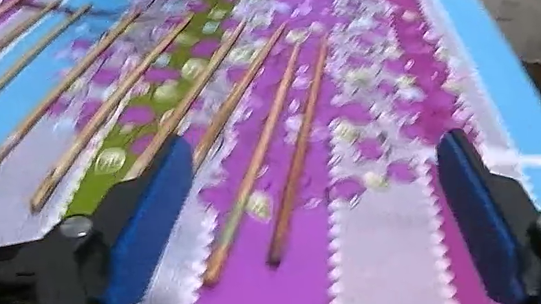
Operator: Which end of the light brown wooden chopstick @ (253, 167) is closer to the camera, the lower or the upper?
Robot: lower
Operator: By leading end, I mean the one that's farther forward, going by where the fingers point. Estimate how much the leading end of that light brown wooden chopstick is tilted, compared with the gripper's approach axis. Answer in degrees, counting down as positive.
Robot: -14
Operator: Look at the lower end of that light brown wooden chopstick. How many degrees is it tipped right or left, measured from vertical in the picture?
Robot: 21° left
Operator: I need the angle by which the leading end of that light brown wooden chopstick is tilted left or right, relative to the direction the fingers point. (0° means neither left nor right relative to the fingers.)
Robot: 10° right
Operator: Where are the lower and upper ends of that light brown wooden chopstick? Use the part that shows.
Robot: (208, 287) and (300, 46)
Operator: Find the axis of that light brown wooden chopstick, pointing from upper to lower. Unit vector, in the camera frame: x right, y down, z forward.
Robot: (-0.25, 0.69, -0.68)
